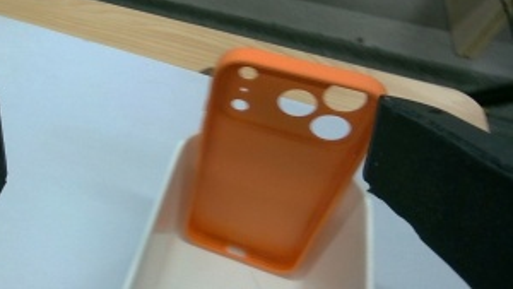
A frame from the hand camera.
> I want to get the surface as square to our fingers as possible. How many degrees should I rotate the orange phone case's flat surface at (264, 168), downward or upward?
Turn it 19 deg upward
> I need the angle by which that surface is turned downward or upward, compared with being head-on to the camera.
48 deg downward
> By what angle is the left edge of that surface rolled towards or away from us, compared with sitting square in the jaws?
17 deg away from us
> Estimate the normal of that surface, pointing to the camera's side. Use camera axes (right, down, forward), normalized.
[-0.09, 0.70, -0.71]
